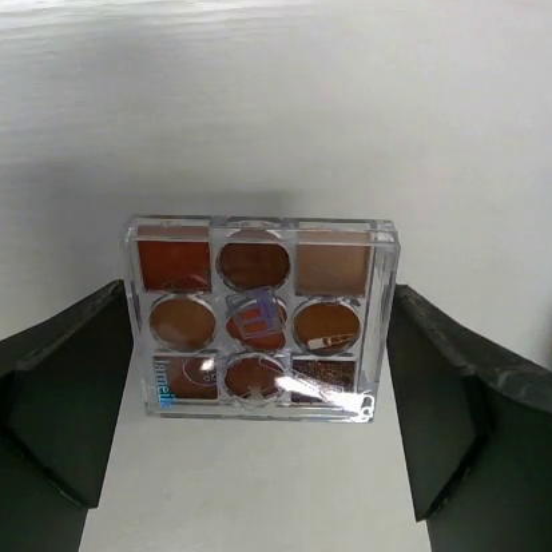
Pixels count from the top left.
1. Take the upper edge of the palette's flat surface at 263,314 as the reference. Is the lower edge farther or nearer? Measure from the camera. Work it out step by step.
Normal (right, down, forward): x=0.00, y=0.53, z=-0.85
Result: farther
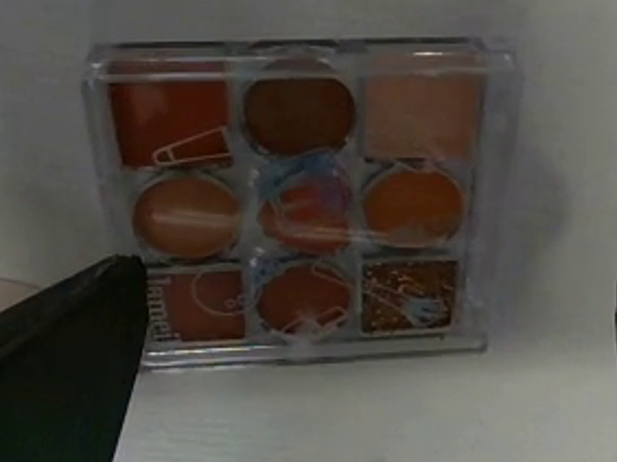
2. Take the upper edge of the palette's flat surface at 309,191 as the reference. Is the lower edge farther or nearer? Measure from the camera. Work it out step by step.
Normal (right, down, forward): x=0.07, y=0.60, z=-0.80
Result: farther
